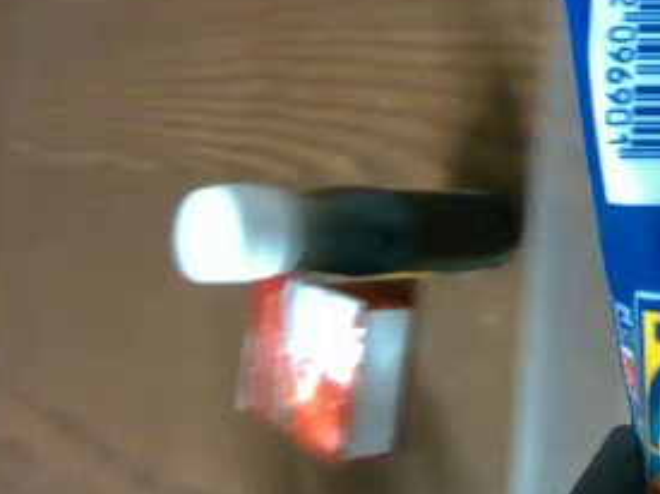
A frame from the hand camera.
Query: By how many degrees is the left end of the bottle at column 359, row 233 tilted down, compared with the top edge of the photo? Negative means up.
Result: 1
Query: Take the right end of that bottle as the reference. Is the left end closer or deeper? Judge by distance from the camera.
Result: closer
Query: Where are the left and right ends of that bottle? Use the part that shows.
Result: column 173, row 235 and column 519, row 232
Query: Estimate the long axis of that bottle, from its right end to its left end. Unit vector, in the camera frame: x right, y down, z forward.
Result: [-0.91, 0.01, -0.42]
